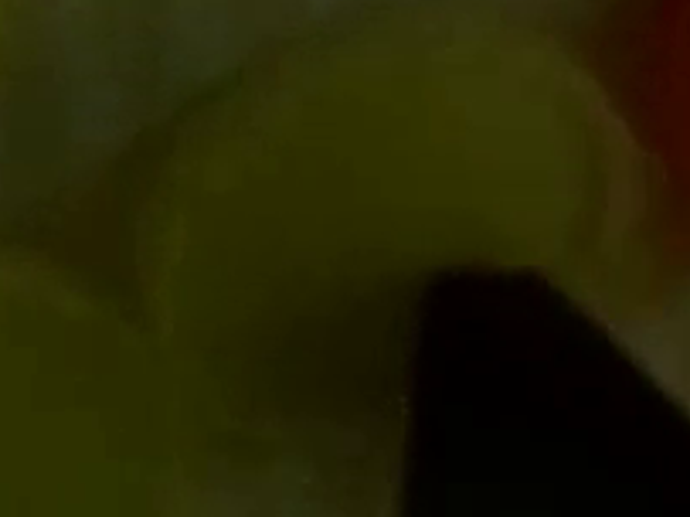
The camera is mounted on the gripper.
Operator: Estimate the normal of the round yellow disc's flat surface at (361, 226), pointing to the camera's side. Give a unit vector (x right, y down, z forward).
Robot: x=0.25, y=0.47, z=-0.85
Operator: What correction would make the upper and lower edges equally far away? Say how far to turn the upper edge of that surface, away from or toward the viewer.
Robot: turn it 28° away from the viewer
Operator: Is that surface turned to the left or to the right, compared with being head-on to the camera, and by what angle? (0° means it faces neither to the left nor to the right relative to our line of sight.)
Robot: 17° right
